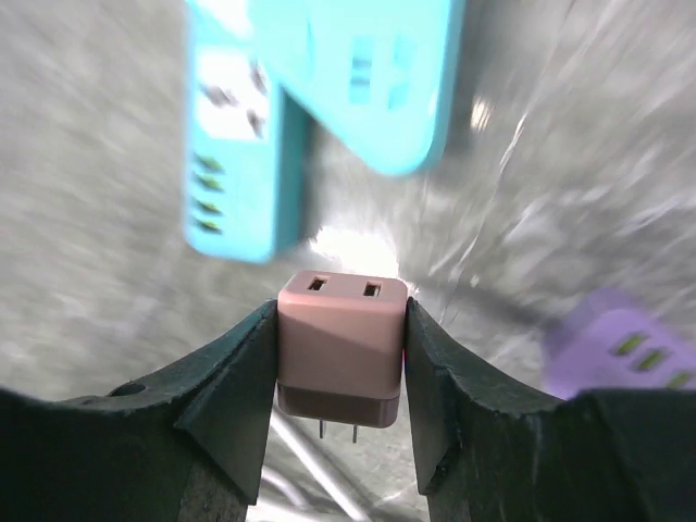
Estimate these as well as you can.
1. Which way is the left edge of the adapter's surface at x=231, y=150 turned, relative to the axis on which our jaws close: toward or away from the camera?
Away
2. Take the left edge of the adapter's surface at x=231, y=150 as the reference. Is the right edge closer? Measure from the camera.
Yes
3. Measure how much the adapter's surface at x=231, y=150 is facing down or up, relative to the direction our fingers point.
Up by 38 degrees
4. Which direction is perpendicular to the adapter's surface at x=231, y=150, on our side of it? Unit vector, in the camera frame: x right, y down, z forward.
x=-0.27, y=0.22, z=-0.94
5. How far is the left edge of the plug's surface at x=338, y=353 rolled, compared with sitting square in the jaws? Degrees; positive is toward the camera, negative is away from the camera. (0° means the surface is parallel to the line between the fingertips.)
-6
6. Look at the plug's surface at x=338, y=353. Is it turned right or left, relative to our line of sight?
Left
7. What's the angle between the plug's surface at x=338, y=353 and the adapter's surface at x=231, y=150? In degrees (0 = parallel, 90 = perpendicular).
8 degrees
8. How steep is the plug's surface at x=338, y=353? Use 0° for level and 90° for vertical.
13 degrees
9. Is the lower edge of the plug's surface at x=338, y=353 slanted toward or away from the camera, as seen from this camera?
Away
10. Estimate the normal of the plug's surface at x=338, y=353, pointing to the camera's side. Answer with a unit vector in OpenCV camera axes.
x=-0.14, y=0.24, z=-0.96
